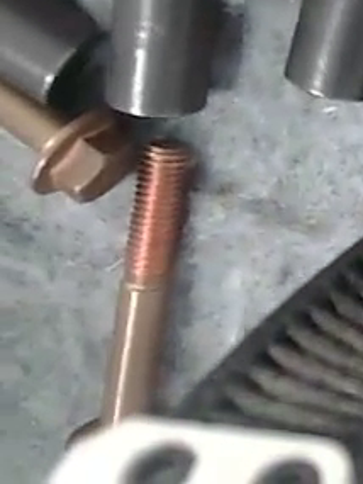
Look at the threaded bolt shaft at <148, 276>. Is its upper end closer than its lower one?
Yes

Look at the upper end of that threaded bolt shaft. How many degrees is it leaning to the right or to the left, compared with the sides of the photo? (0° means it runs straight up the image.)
10° to the right

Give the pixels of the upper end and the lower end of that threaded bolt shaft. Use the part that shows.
<173, 140> and <123, 425>

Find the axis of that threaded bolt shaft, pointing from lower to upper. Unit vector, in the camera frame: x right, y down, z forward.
(0.11, -0.91, -0.39)

